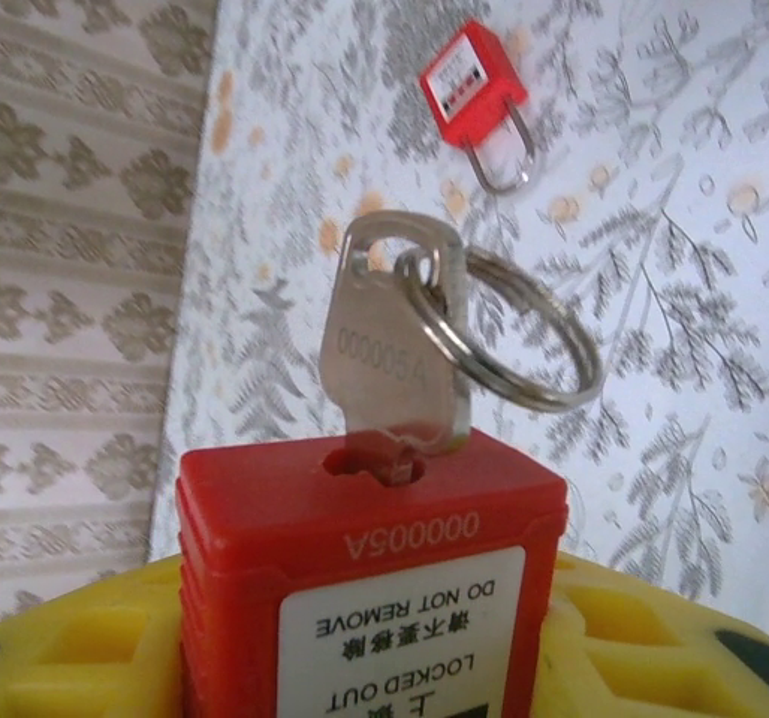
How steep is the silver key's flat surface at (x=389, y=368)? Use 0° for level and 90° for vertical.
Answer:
1°
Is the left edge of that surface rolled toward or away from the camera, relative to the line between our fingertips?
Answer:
away from the camera
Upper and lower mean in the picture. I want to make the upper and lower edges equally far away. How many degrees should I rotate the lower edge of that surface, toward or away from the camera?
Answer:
turn it 6° away from the camera
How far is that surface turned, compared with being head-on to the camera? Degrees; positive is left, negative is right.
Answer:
46
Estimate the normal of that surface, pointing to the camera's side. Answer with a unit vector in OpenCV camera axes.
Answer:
x=-0.72, y=-0.09, z=-0.69
